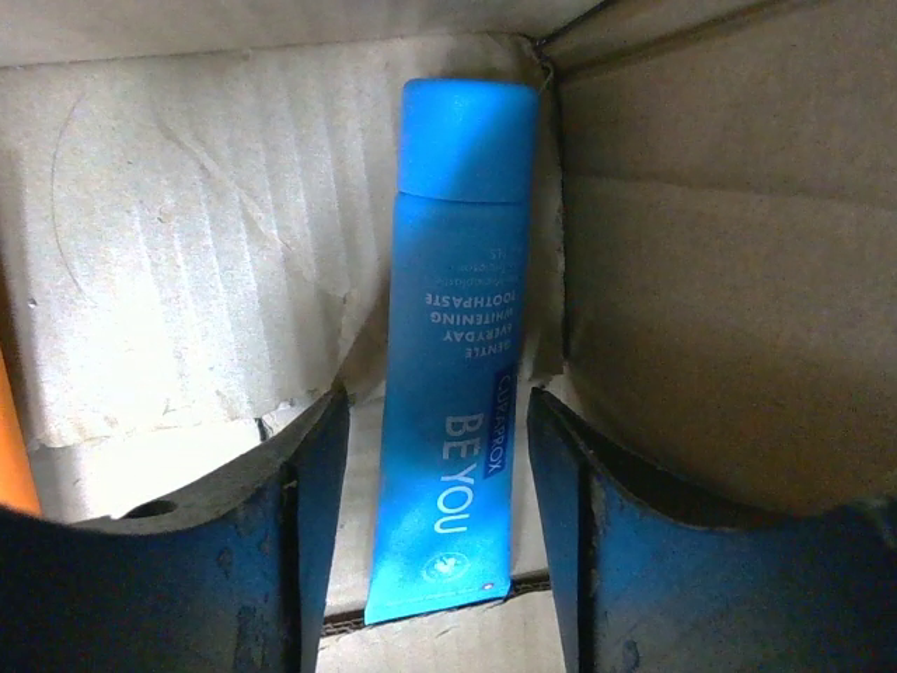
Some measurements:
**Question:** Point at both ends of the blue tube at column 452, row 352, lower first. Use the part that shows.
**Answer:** column 429, row 629 and column 474, row 81

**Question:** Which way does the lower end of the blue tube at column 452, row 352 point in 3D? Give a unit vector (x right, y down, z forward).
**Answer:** [-0.08, 0.96, 0.29]

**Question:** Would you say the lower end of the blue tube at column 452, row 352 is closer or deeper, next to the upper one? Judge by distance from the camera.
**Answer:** deeper

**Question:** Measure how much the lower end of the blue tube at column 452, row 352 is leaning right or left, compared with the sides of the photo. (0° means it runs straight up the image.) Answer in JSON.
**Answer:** {"direction": "left", "degrees": 5}

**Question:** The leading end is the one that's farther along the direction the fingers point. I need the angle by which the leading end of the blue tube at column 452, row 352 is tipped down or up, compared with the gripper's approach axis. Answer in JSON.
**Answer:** {"direction": "up", "degrees": 56}

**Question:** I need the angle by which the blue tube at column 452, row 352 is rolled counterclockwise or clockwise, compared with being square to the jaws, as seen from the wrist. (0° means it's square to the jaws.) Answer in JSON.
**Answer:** {"direction": "clockwise", "degrees": 6}

